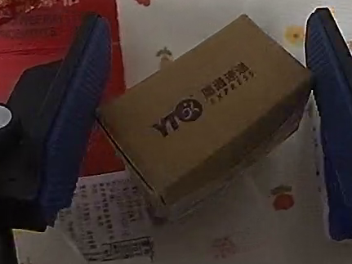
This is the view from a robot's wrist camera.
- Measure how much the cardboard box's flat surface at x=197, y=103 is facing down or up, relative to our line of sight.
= 22° up
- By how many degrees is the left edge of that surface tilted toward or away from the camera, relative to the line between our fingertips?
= 2° away
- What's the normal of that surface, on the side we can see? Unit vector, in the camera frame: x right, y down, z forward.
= (-0.08, -0.32, -0.94)
